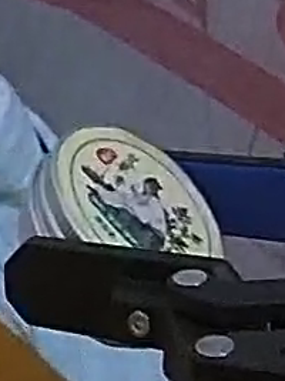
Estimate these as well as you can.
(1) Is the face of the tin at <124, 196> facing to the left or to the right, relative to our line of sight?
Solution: right
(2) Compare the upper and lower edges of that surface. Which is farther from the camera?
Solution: upper
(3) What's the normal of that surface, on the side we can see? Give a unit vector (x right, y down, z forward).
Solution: [0.60, -0.60, -0.53]
